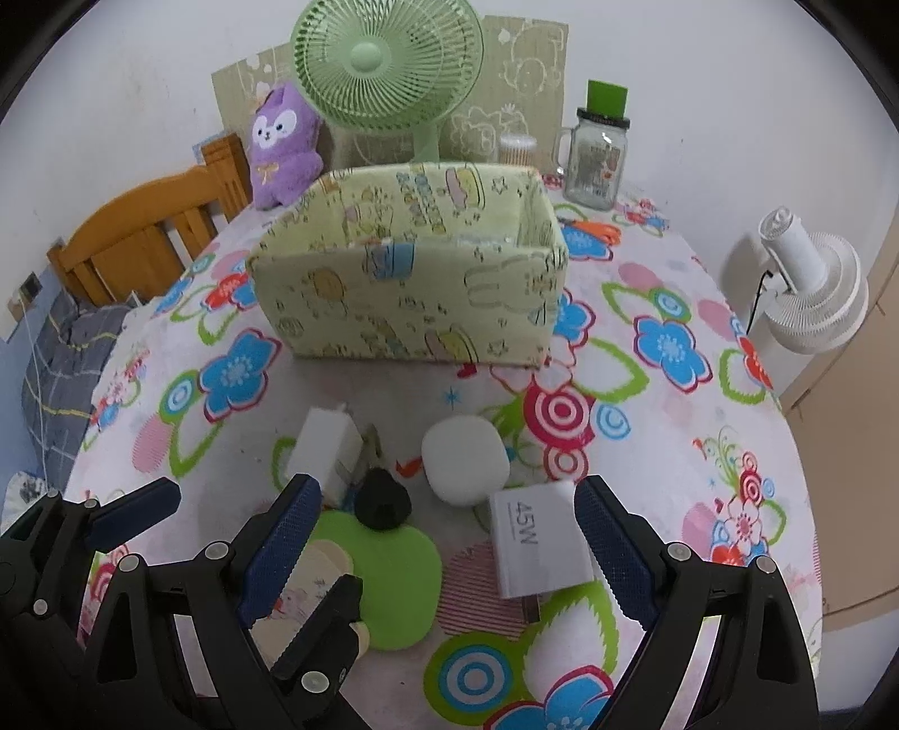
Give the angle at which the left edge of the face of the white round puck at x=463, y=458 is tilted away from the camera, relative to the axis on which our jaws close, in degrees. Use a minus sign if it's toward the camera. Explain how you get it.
Normal (right, down, forward): (-0.07, -0.61, -0.79)
Line between the fingertips: (1.00, 0.00, 0.01)
Result: 5
